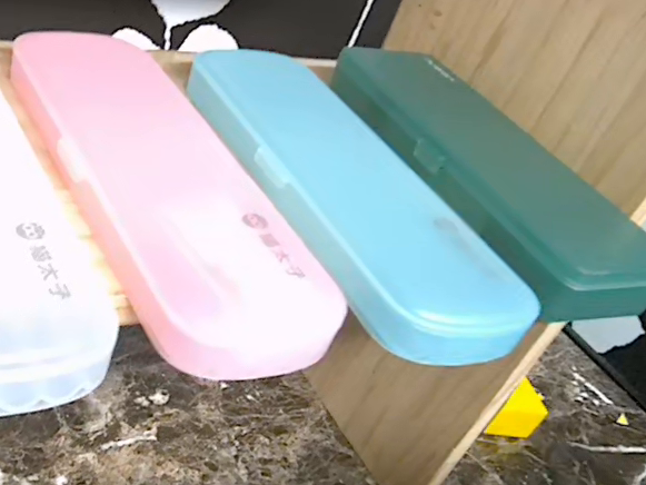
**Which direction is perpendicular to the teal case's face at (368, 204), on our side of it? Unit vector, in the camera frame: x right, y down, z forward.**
[0.34, -0.80, -0.50]

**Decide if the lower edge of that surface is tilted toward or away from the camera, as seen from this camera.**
Toward.

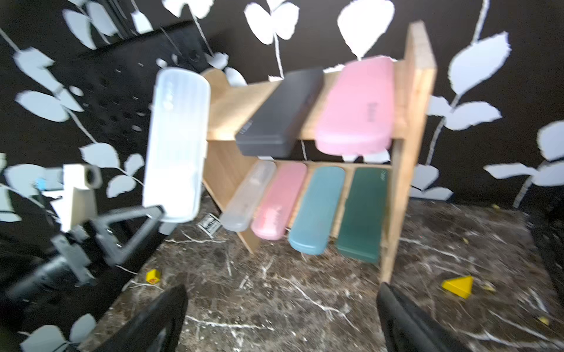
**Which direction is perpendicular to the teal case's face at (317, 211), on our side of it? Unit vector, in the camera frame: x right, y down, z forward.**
[-0.27, -0.73, -0.62]

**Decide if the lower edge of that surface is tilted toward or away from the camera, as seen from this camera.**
Toward.

